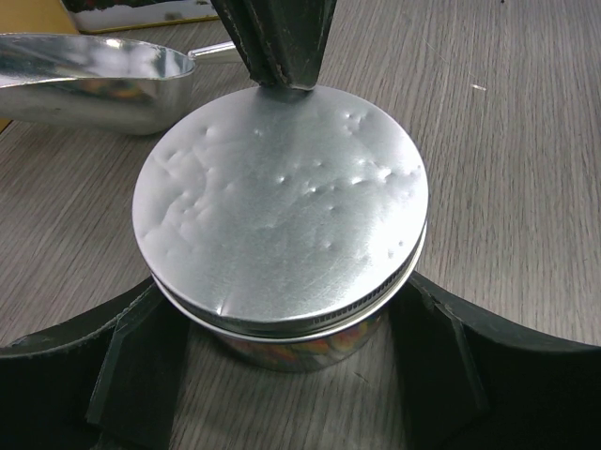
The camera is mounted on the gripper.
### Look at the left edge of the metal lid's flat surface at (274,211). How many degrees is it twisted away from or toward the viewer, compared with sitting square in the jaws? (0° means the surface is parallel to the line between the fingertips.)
4 deg away

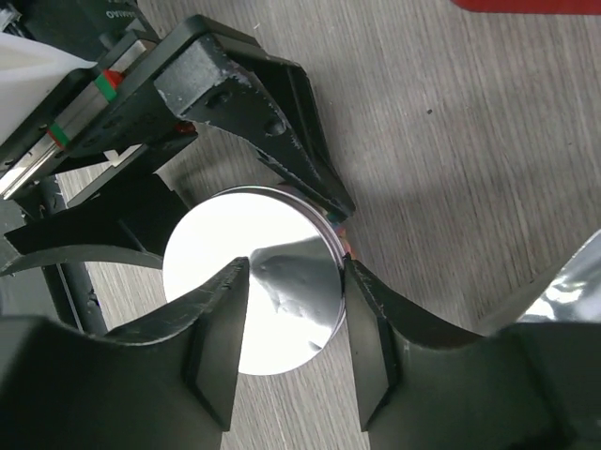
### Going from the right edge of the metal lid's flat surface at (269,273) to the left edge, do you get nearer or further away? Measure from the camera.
Further away

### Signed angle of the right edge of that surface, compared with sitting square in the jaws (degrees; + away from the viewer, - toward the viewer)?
-14

